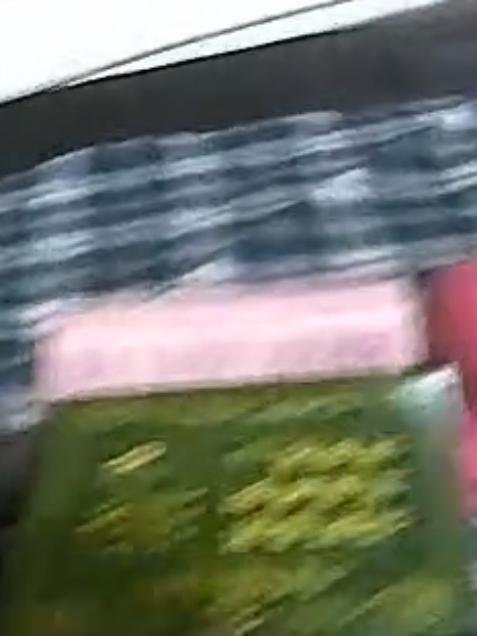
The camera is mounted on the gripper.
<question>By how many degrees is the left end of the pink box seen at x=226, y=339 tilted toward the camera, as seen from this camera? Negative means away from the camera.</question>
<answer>-7</answer>
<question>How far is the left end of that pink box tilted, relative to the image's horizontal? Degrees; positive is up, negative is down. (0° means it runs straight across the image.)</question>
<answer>-6</answer>
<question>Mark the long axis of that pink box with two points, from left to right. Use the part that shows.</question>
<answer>x=28, y=363 and x=423, y=322</answer>
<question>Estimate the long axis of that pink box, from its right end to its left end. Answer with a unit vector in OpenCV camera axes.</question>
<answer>x=-0.99, y=0.12, z=0.11</answer>
